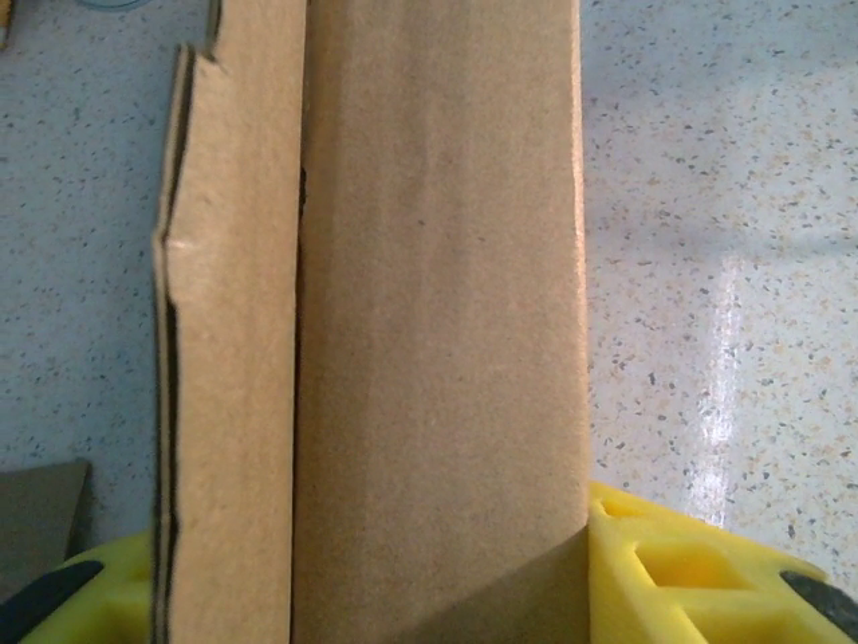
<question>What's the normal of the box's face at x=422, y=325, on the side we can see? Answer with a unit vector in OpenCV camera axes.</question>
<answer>[0.05, -0.12, -0.99]</answer>
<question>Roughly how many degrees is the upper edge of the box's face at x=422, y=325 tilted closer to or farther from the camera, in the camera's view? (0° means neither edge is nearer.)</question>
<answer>7 deg farther from the camera</answer>
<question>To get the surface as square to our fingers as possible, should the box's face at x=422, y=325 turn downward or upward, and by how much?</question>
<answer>turn it 34 deg downward</answer>
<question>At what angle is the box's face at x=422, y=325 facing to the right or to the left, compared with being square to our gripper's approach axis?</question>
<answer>5 deg to the right</answer>
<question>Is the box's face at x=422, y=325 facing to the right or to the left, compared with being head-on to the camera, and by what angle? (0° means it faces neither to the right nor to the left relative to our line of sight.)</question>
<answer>2 deg to the right</answer>
